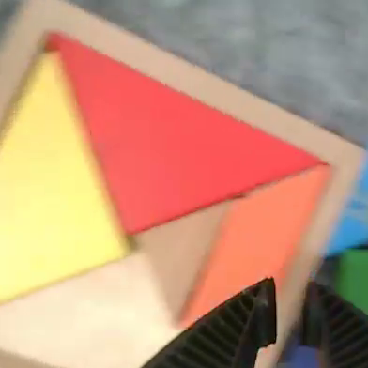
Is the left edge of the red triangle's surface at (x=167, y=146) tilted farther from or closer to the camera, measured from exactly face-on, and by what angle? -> 7° farther
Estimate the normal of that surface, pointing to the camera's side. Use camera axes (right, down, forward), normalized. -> [-0.08, -0.06, -0.99]
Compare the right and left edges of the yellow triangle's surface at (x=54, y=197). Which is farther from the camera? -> left
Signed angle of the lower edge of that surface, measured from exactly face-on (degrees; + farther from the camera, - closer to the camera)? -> 0
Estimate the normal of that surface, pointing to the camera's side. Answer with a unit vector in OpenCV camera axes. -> [-0.12, -0.04, -0.99]
